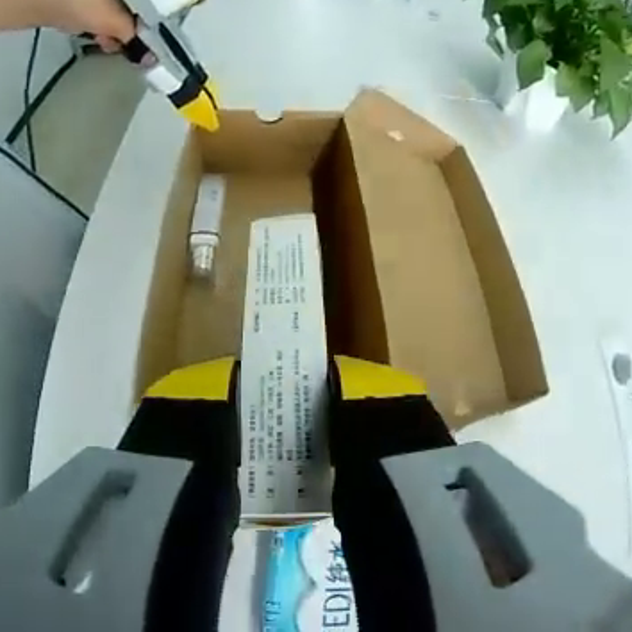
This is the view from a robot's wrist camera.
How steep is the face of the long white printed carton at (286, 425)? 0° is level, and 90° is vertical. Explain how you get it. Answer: Normal (right, down, forward): [0.00, -0.50, -0.87]
Up: [0.10, -0.41, -0.91]
Result: 8 degrees.
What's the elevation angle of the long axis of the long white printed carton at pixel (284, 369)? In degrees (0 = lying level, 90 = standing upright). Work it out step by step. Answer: Ends: upper (281, 213); lower (288, 522)
Axis, lower to upper (right, down, forward): [-0.07, -0.89, 0.46]
Up: [0.10, -0.41, -0.91]
Result: 3 degrees.
